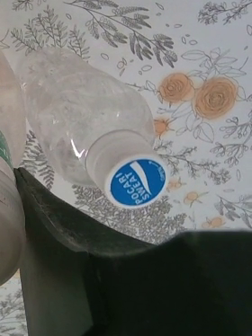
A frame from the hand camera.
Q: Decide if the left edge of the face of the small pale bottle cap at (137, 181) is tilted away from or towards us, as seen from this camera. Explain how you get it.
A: Normal (right, down, forward): x=0.39, y=0.48, z=-0.79
Result: towards
